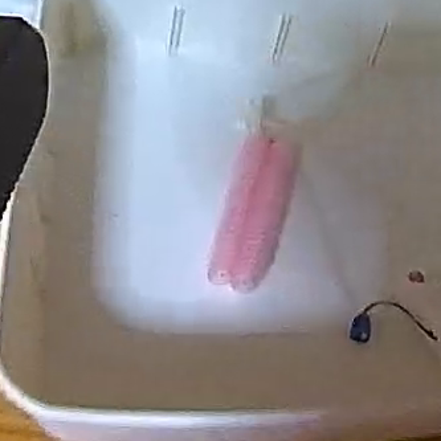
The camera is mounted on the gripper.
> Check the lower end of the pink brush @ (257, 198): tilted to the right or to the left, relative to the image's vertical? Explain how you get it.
Ends: lower (236, 290); upper (278, 105)
Result: left
